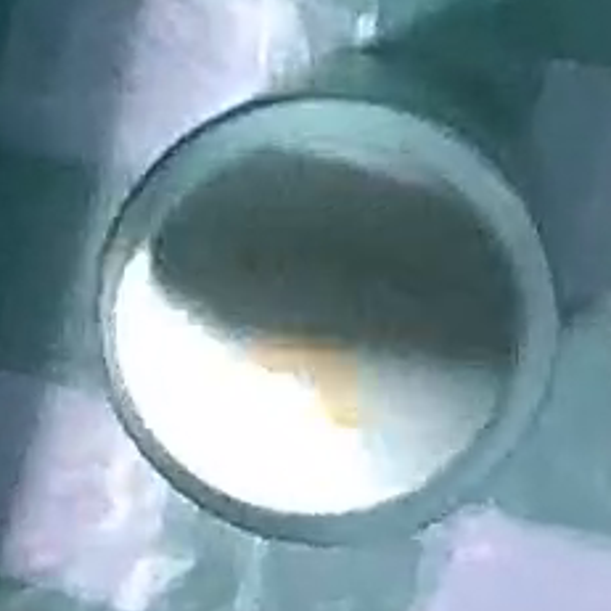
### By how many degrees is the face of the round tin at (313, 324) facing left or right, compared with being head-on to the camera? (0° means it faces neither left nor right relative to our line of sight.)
left by 10 deg

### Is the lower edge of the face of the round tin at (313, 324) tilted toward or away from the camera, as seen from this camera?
away

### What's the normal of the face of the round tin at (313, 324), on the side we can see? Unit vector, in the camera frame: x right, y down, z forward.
[-0.17, 0.19, -0.97]

